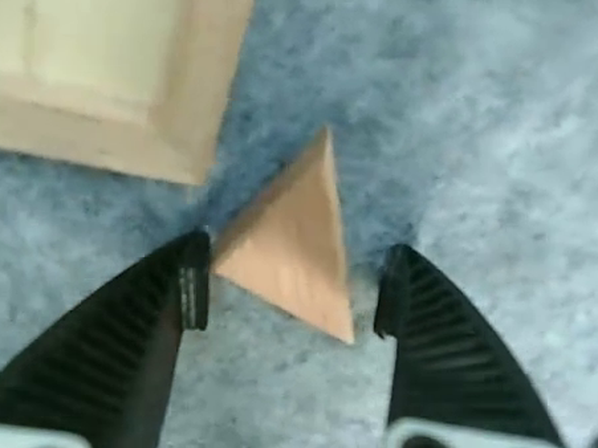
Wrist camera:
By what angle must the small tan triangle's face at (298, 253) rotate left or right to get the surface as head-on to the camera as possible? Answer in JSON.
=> {"turn": "left", "degrees": 7}
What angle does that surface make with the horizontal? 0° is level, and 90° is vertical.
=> 6°
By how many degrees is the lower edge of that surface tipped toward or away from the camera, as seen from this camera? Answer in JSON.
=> {"direction": "away", "degrees": 37}
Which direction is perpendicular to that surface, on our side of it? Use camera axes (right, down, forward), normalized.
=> x=0.10, y=0.56, z=-0.82
